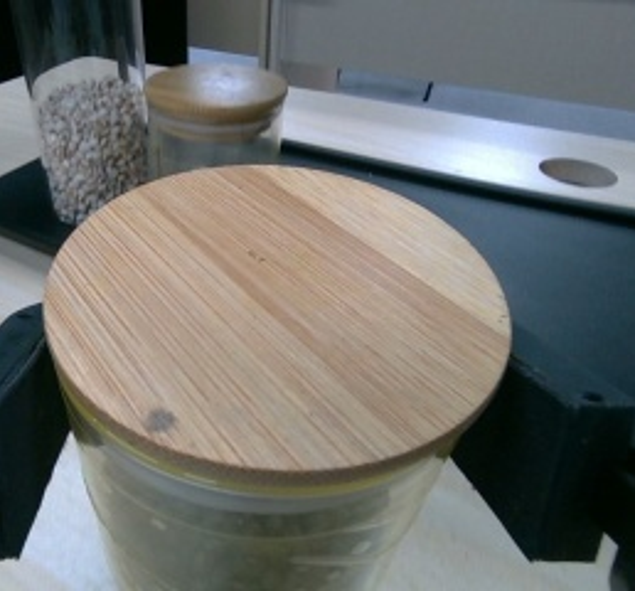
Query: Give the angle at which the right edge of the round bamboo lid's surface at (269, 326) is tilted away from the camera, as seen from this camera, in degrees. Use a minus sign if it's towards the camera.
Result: 8
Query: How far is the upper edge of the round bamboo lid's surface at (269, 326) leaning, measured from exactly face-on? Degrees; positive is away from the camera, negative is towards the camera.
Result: 45
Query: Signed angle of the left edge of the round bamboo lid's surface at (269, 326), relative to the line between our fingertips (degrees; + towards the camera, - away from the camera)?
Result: 0
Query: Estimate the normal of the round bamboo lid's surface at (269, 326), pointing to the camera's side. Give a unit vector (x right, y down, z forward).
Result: x=0.15, y=-0.74, z=-0.65
